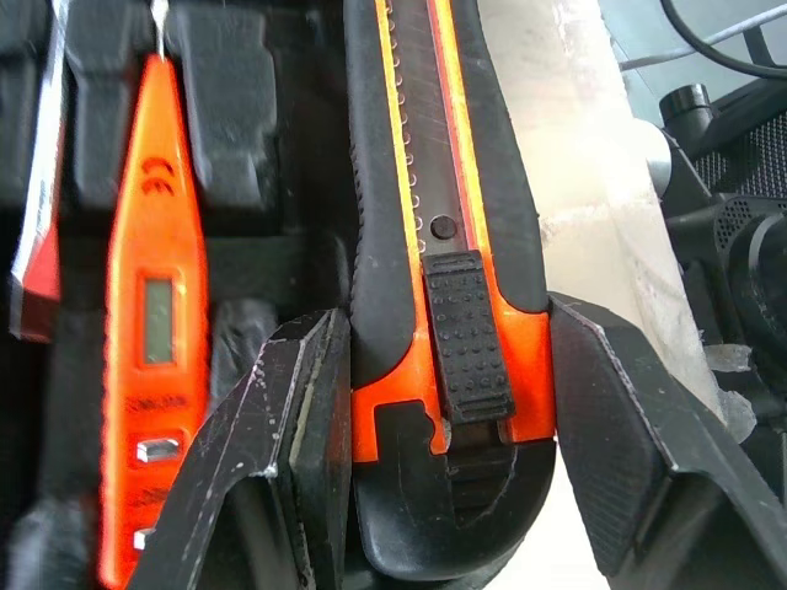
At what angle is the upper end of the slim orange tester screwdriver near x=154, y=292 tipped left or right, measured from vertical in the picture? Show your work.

Ends: upper x=168, y=3; lower x=144, y=583
Result: right by 2°

